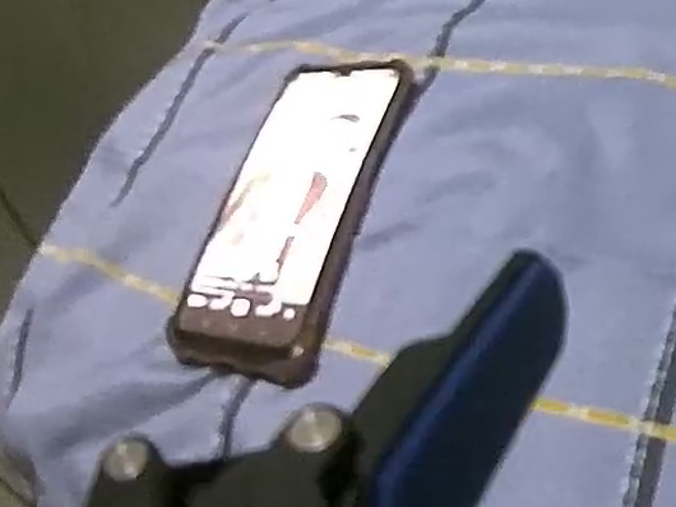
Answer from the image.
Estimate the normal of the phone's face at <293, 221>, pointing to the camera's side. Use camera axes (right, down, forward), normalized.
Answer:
(-0.43, -0.60, -0.68)
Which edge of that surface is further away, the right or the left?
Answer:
left
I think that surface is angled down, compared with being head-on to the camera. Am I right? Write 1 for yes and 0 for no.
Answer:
0
